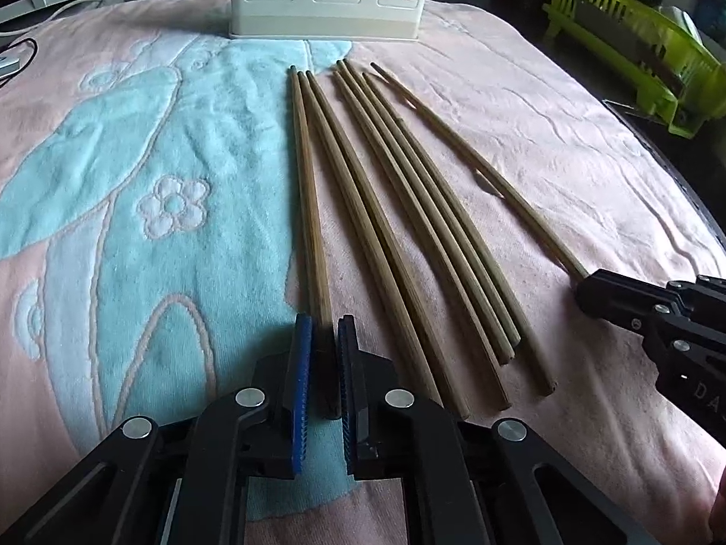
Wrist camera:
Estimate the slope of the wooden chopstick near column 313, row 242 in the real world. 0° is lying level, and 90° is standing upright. 0 degrees
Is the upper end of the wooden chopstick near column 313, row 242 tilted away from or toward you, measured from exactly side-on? away
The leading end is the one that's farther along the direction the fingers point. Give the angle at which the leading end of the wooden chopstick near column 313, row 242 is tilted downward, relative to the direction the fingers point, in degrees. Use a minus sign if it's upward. -36
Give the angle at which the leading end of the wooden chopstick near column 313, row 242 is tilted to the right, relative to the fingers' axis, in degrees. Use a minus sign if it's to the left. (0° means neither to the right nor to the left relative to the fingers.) -7
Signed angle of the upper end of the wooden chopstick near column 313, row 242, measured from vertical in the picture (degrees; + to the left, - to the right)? 6
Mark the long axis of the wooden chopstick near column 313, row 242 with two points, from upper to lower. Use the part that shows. column 295, row 66 and column 332, row 418
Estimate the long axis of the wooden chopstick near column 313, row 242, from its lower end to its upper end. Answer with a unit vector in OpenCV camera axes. (-0.16, -0.84, 0.52)
